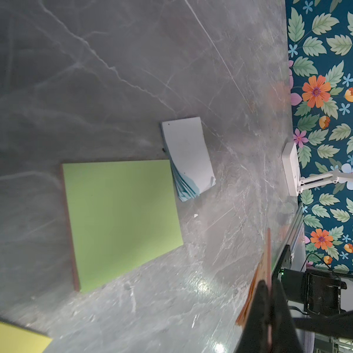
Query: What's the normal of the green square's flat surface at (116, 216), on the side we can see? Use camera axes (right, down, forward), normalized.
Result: (0.66, 0.02, -0.75)
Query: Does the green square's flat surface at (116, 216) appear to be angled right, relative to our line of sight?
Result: yes
